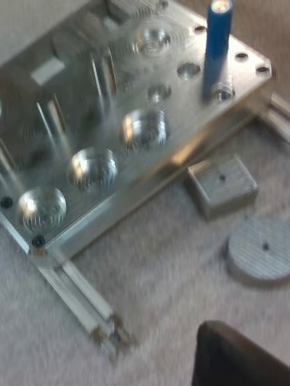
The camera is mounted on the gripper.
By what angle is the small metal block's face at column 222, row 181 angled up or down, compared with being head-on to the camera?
Up by 29°.

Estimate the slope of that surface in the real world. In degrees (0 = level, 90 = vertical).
1°.

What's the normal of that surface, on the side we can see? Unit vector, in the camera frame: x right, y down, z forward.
x=-0.09, y=-0.47, z=-0.88

